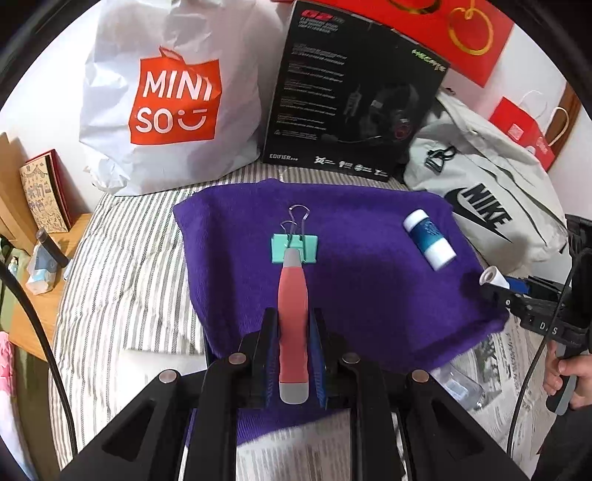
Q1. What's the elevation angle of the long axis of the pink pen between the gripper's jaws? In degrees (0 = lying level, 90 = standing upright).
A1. 7 deg.

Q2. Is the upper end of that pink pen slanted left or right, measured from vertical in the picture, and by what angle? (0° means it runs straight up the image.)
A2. Left by 1 deg.

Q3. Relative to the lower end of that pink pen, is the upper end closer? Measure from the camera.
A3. Nope.

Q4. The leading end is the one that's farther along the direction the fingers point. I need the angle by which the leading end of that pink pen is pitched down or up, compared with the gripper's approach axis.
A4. Up by 49 deg.

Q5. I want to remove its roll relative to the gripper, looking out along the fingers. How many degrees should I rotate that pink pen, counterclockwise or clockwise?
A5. Turn it clockwise by 2 deg.

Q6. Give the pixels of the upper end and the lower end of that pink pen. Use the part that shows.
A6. (291, 248) and (295, 404)

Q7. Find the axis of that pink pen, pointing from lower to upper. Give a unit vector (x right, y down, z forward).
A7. [-0.03, -0.86, 0.50]

